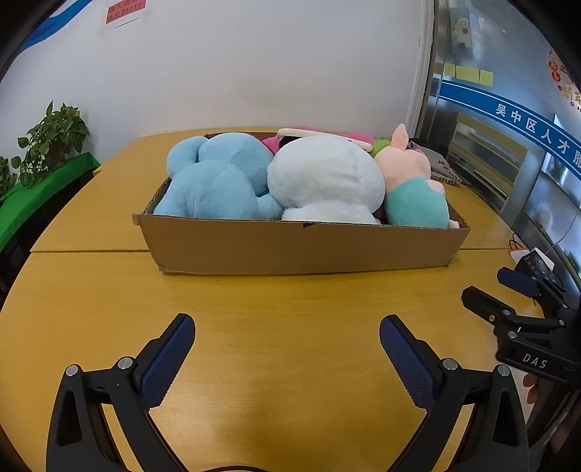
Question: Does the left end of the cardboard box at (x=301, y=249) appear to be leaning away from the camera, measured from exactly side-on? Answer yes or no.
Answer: No

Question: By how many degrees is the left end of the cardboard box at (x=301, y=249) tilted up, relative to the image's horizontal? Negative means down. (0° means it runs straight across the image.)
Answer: 0

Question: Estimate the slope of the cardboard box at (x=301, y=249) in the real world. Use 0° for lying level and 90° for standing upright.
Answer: 3 degrees

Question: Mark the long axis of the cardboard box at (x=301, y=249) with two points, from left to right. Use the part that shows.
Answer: (x=131, y=248) and (x=469, y=250)

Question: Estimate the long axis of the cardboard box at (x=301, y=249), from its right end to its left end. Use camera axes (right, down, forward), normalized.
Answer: x=-0.98, y=-0.01, z=-0.19

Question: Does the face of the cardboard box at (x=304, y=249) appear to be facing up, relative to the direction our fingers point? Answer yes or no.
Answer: No

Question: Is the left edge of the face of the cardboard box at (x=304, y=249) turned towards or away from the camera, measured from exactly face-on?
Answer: Towards

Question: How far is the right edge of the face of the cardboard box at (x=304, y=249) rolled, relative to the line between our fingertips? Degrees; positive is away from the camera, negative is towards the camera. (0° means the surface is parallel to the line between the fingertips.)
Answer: 7

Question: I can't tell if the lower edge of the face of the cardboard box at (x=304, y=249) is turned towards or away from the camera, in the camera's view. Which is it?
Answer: Away

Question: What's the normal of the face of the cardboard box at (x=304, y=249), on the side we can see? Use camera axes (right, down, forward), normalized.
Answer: x=0.13, y=0.70, z=-0.71

